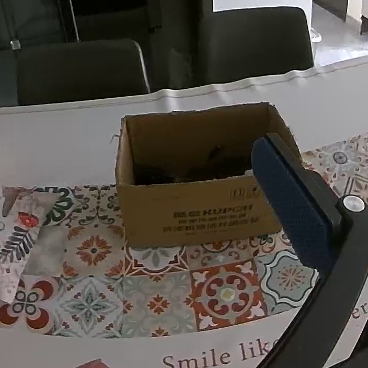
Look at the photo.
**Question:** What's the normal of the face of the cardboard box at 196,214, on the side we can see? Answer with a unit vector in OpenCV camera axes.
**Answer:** x=0.07, y=0.75, z=-0.66

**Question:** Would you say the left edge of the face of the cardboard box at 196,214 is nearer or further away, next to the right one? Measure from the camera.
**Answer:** nearer

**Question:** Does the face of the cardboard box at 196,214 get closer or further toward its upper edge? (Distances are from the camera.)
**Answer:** closer

